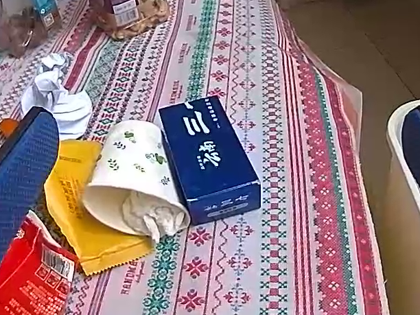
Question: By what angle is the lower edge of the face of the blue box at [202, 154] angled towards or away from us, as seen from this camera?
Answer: Towards us by 40°.

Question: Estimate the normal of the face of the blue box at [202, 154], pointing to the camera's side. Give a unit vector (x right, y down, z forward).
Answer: x=-0.08, y=-0.63, z=-0.77

